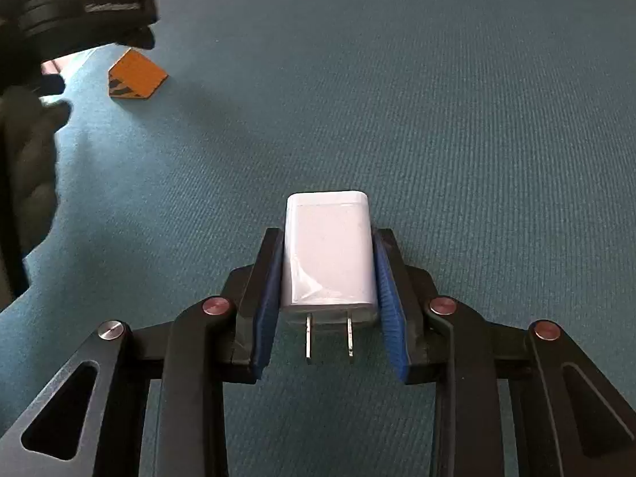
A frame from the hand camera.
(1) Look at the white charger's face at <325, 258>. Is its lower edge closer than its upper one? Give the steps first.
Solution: Normal (right, down, forward): x=-0.09, y=-0.50, z=-0.86
Result: yes
